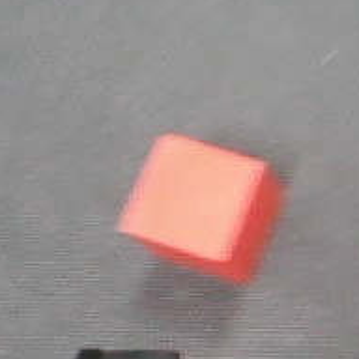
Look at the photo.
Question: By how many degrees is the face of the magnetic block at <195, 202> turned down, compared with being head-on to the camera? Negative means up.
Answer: -20

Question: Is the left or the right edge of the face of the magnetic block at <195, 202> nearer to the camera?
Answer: right

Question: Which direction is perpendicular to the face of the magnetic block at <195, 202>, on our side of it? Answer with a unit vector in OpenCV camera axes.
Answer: x=-0.25, y=-0.35, z=-0.90

